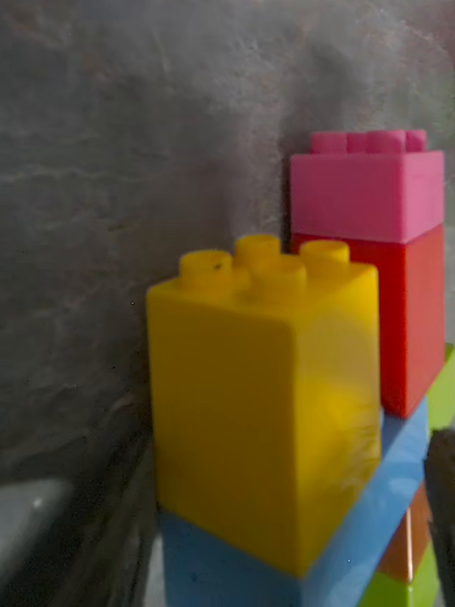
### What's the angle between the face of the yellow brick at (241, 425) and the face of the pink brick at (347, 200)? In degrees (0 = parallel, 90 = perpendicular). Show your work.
Normal (right, down, forward): x=-0.63, y=0.24, z=-0.74
Other normal: x=-0.68, y=0.25, z=-0.69
Result: 4 degrees.

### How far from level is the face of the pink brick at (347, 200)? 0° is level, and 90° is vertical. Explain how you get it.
Normal (right, down, forward): x=-0.68, y=0.25, z=-0.69
Up: x=0.72, y=0.21, z=-0.67
Result: 88 degrees.

